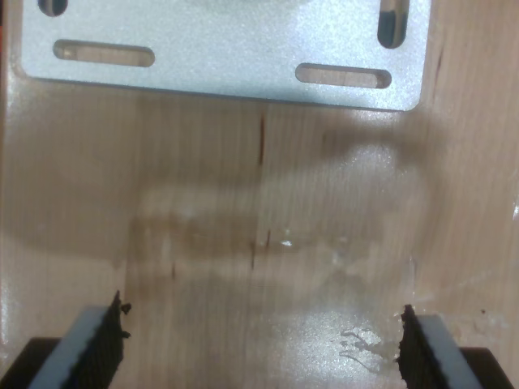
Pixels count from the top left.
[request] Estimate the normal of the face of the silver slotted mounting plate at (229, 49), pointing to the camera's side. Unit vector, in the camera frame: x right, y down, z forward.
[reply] x=0.04, y=0.19, z=-0.98
